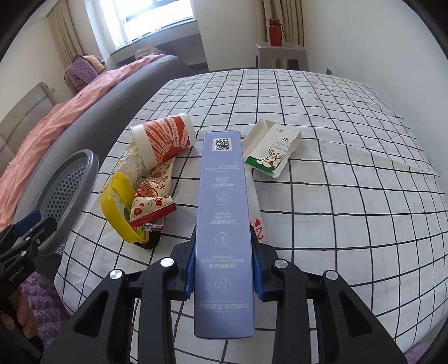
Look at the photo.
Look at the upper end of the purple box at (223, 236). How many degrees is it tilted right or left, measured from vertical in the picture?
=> left by 1°
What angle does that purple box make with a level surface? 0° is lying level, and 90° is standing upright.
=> 3°
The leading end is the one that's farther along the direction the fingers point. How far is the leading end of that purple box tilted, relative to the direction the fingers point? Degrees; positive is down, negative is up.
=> -43
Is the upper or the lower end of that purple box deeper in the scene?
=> the upper end
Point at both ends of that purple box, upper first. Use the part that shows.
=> (221, 131) and (225, 339)
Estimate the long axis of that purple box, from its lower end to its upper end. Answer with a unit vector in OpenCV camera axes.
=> x=-0.02, y=-0.83, z=0.56
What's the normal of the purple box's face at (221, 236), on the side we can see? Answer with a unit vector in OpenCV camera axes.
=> x=-0.04, y=-0.56, z=-0.83
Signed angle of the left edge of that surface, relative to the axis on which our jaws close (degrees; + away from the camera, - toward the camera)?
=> 2
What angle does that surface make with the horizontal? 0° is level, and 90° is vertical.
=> 7°
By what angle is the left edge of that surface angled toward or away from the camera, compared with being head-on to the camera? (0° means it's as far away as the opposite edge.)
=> away from the camera by 3°
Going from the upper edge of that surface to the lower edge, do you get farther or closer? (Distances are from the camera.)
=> closer
